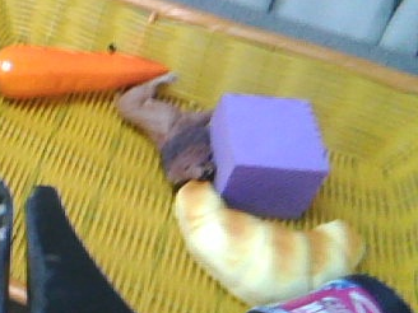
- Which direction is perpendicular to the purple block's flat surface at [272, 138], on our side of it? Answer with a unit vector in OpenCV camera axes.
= x=0.25, y=-0.61, z=-0.75
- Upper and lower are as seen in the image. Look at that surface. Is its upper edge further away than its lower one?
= Yes.
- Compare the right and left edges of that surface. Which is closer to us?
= Left.
